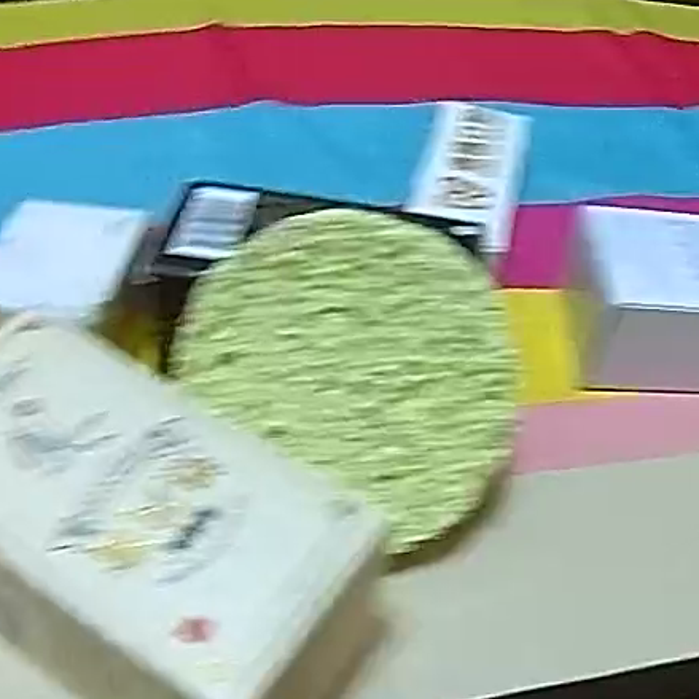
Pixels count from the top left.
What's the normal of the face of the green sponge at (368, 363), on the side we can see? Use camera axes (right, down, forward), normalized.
[-0.06, -0.01, -1.00]

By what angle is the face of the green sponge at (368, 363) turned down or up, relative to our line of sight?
0 degrees

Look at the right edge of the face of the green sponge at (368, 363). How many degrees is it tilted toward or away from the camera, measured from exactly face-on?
2 degrees toward

